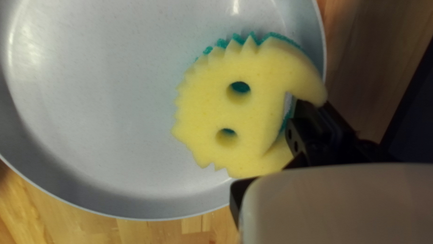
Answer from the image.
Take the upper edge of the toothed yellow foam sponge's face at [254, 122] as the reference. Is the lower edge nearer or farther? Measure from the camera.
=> farther
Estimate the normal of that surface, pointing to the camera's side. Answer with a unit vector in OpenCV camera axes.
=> (-0.10, 0.44, -0.89)
